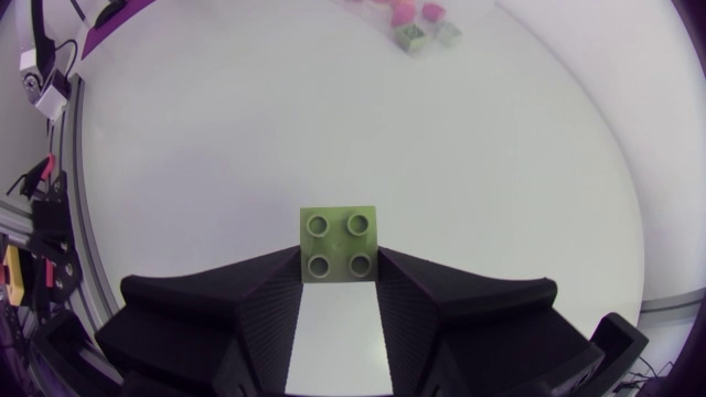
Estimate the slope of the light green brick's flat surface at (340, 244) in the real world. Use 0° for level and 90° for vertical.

8°.

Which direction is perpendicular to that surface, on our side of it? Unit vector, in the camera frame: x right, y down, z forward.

x=0.04, y=-0.15, z=-0.99

